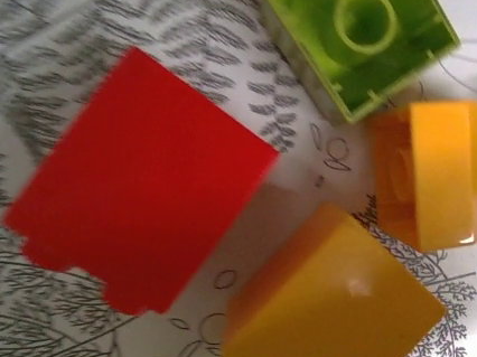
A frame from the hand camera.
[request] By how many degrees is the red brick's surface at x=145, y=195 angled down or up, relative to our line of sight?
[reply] down by 5°
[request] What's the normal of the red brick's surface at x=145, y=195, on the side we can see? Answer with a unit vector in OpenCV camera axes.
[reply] (-0.01, 0.05, -1.00)
